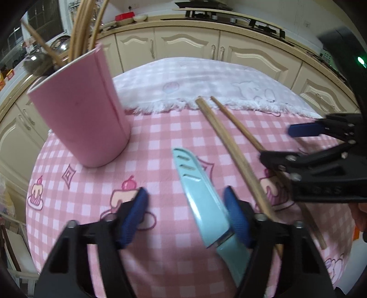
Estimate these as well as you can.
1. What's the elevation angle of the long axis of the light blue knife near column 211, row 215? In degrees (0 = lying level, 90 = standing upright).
6°
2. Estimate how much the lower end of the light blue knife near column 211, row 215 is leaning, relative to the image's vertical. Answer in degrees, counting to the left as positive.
-27
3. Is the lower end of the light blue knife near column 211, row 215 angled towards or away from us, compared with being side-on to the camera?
towards
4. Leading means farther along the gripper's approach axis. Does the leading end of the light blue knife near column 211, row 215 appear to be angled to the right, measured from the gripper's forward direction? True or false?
false
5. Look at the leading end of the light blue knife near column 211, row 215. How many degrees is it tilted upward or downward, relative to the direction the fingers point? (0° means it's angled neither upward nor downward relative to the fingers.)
up by 35°
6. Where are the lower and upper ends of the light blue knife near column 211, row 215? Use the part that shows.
column 246, row 281 and column 176, row 147
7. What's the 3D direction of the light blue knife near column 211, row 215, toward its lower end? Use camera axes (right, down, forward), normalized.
[0.38, 0.70, -0.61]
